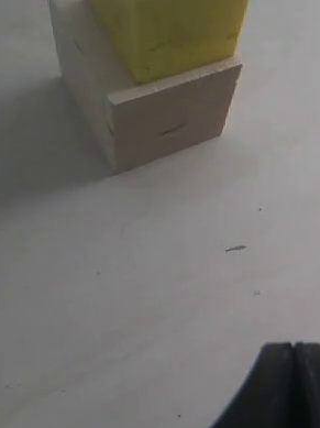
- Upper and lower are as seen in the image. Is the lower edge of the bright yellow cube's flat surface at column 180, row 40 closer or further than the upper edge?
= Further
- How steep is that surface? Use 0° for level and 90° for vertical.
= 89 degrees
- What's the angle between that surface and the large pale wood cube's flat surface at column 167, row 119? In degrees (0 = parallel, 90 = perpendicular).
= 2 degrees
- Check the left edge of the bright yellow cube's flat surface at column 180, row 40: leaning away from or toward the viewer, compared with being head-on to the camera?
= Toward
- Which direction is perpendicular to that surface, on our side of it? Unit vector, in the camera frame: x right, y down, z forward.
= x=0.43, y=0.83, z=-0.35
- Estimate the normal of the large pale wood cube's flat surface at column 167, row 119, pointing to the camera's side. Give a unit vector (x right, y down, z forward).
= x=0.45, y=0.83, z=-0.32
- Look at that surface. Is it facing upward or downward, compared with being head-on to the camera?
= Down
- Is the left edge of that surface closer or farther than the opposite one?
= Closer
